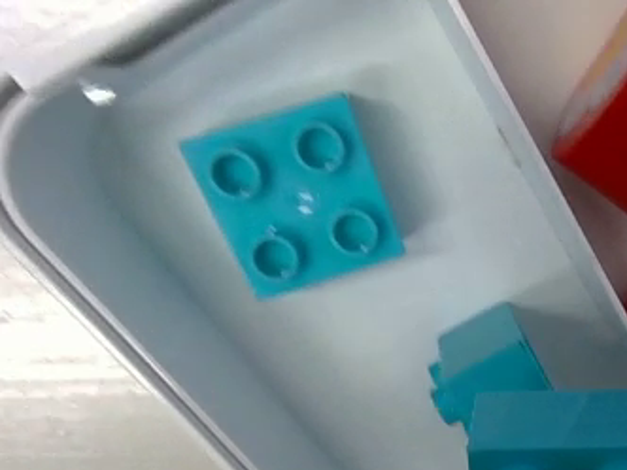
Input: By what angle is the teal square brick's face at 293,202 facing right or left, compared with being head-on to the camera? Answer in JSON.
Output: {"direction": "left", "degrees": 5}
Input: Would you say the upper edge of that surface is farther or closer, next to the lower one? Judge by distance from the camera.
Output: closer
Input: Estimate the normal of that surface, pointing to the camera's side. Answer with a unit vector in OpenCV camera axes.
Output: (-0.07, 0.19, -0.98)
